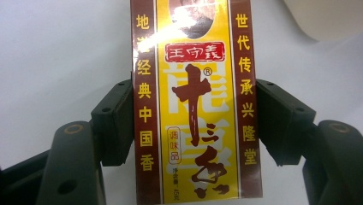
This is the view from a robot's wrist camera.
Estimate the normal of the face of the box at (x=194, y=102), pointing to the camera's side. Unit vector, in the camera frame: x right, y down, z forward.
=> [0.07, -0.06, -1.00]
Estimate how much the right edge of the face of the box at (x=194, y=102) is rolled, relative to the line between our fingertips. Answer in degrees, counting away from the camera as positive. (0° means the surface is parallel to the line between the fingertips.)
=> 4
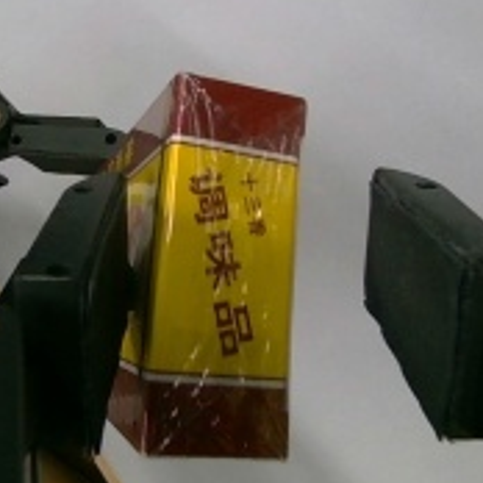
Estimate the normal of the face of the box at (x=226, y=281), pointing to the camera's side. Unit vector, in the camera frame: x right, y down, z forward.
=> [0.30, -0.02, -0.95]
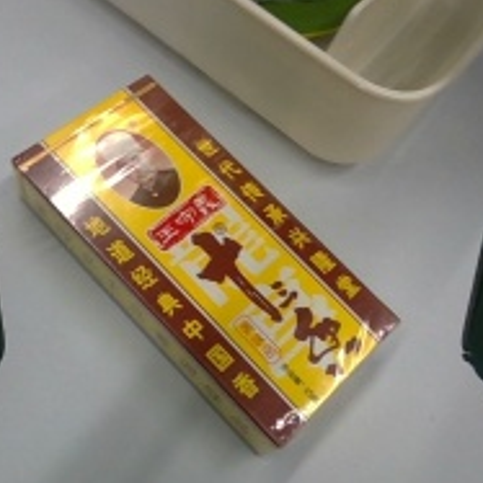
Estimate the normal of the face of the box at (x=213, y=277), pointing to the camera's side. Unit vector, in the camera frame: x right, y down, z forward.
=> [0.23, -0.44, -0.87]
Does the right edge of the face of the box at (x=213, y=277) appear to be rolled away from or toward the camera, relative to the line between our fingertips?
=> Away
